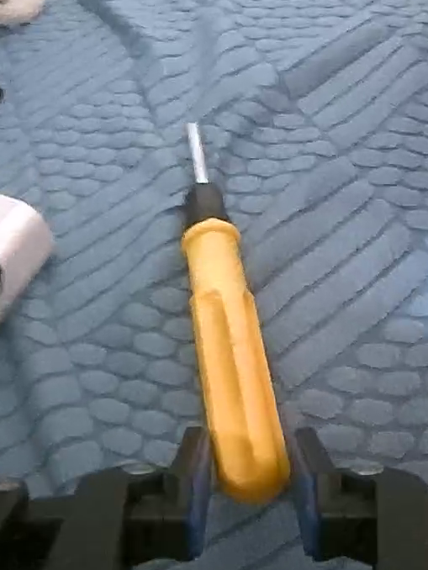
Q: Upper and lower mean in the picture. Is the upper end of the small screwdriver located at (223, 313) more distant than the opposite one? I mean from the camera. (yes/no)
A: yes
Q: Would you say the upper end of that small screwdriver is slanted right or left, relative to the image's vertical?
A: left
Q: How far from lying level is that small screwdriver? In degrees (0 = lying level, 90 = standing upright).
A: 15°
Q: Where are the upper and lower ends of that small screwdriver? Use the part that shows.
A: (192, 122) and (256, 503)
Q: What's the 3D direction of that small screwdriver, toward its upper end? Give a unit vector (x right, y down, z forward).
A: (-0.10, -0.65, 0.75)
